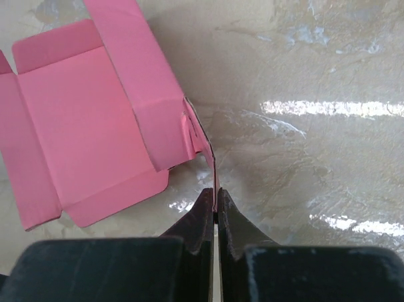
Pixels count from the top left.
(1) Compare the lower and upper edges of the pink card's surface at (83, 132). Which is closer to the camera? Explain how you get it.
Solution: Normal (right, down, forward): x=-0.03, y=-0.31, z=-0.95
Result: The lower edge.
